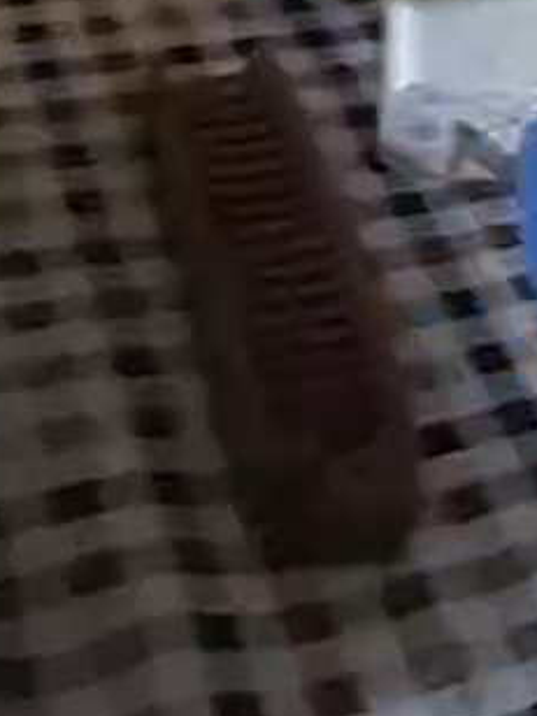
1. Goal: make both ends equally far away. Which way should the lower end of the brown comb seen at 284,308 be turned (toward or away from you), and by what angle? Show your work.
Ends: lower 355,571; upper 208,44
Axis, upper to lower (right, down, forward): (0.21, 0.77, -0.60)
Result: Turn it away from me by 40°
